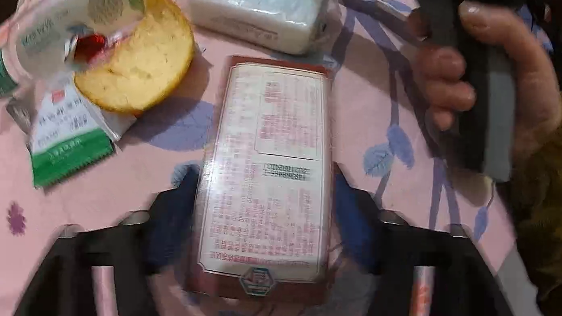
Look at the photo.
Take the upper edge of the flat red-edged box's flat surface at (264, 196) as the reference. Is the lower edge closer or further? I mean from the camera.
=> Closer
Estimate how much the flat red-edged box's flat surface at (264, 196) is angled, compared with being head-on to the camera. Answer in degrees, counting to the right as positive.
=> 3
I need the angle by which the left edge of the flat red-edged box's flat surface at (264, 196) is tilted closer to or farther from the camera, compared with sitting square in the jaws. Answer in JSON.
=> {"direction": "closer", "degrees": 2}
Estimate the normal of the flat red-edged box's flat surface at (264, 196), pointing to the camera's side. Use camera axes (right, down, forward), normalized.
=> [0.11, -0.32, -0.94]
